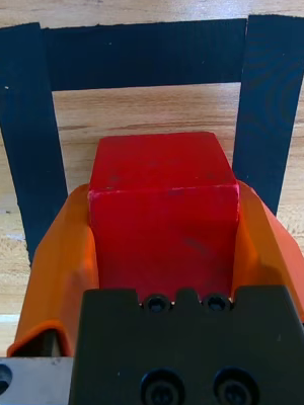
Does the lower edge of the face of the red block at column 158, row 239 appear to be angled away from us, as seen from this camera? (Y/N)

Y

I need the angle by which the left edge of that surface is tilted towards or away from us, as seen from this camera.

Towards by 5 degrees.

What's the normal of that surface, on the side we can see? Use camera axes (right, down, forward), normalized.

(0.05, 0.52, -0.85)

